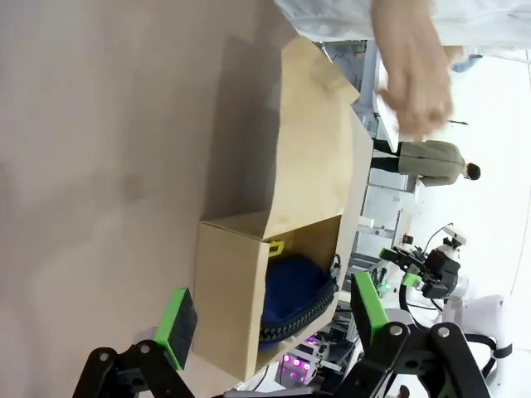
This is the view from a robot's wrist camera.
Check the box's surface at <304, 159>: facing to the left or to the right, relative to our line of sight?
right
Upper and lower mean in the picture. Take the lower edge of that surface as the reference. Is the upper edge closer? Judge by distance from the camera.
yes
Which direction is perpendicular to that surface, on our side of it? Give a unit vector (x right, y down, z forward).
[0.83, 0.17, -0.53]
